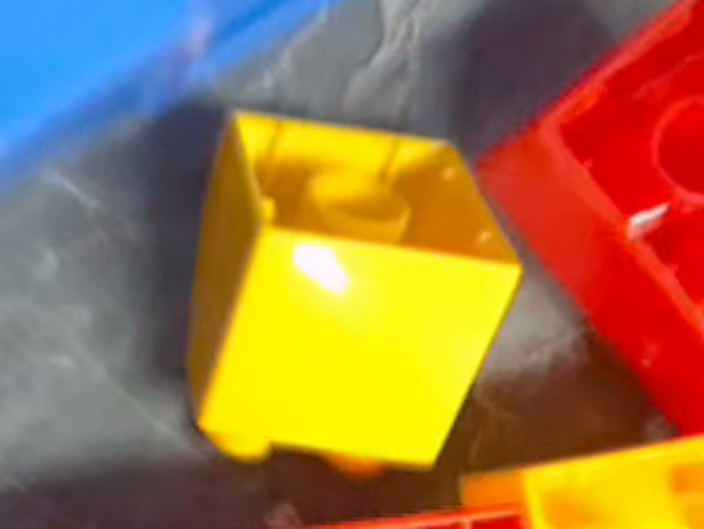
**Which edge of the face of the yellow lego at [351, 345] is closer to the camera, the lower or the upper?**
upper

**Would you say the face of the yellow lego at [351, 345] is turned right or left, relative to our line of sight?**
right

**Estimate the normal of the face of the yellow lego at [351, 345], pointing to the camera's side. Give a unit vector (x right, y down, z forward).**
[0.23, 0.50, -0.83]

